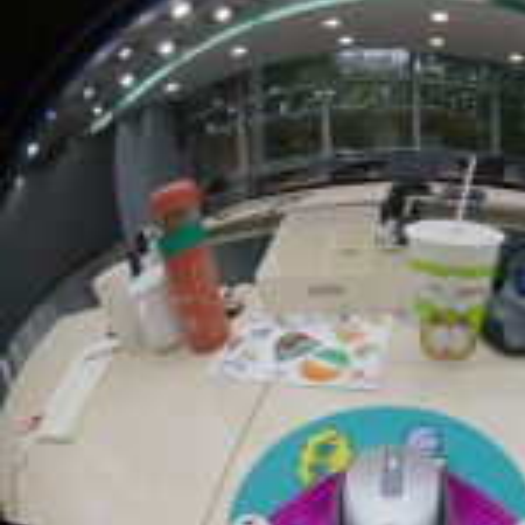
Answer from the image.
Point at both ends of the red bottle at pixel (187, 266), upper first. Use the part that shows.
(172, 183) and (214, 348)
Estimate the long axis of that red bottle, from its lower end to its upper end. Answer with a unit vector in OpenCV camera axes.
[-0.22, -0.95, -0.24]
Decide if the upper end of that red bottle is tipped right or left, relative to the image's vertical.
left
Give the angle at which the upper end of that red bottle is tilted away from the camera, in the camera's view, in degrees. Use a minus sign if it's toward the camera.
-11
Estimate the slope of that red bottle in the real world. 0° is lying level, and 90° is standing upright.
88°
